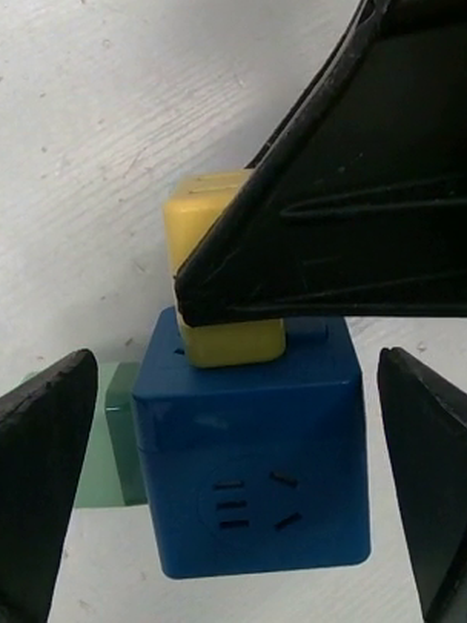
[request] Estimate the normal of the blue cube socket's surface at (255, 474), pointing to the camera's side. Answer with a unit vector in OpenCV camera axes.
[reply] x=-0.07, y=0.28, z=-0.96
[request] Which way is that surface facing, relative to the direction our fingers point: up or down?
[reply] up
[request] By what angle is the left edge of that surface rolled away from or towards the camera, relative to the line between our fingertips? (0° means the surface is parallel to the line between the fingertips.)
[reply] 1° away from the camera
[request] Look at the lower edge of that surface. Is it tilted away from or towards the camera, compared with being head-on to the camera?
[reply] away from the camera
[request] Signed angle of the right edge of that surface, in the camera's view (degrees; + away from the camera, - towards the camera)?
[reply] -2
